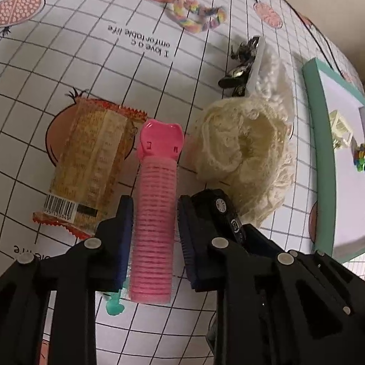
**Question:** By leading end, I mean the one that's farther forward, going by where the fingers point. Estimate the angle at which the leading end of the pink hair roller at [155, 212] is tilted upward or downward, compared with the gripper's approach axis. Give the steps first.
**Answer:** Ends: upper [161, 119]; lower [149, 304]
Axis, lower to upper (right, down, forward): [0.03, -0.97, 0.23]
Fingers: [-0.14, -0.42, 0.90]
Result: up by 52°

